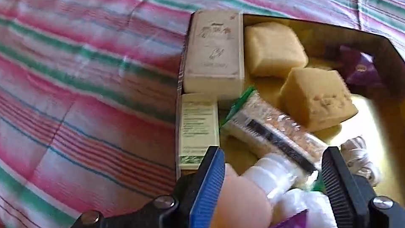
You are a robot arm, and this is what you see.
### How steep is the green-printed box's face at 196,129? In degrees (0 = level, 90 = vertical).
3°.

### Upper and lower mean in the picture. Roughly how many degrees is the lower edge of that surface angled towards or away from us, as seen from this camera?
Towards us by 30°.

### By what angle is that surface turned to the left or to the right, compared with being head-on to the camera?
To the left by 1°.

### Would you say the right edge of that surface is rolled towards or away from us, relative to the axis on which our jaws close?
Away from us.

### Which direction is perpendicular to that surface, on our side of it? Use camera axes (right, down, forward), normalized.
[0.00, -0.56, -0.83]

